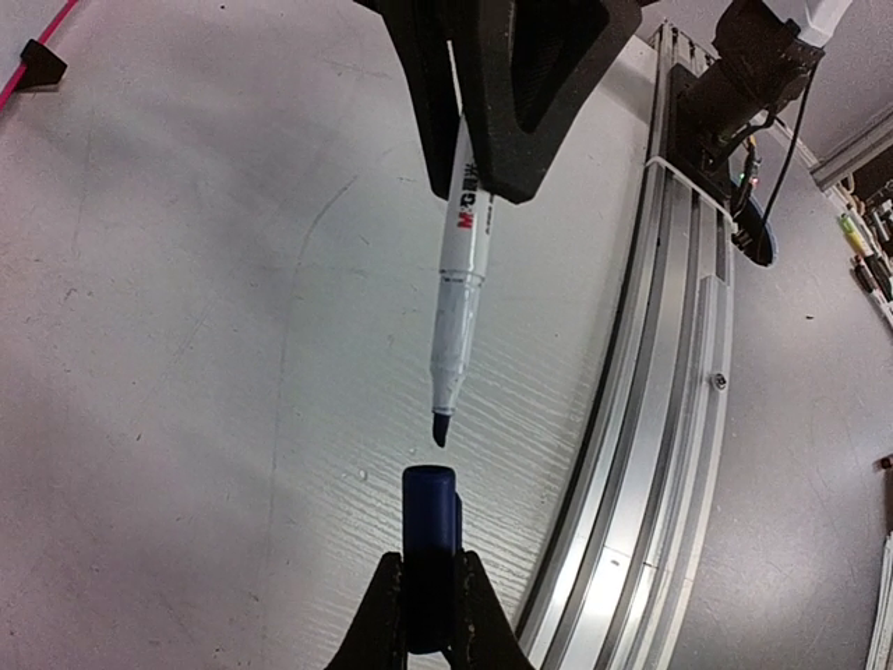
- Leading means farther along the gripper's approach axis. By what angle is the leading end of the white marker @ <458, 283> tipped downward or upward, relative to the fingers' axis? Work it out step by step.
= Ends: upper <474, 120>; lower <440, 447>
Axis, lower to upper (right, down, forward): x=0.11, y=-0.99, z=0.07
Fingers: x=-0.02, y=-0.44, z=0.90
Result: up by 60 degrees
